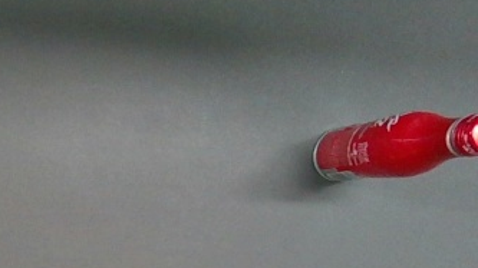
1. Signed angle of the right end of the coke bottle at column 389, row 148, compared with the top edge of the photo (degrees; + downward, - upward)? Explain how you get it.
Ends: right column 477, row 132; left column 313, row 161
Result: -10
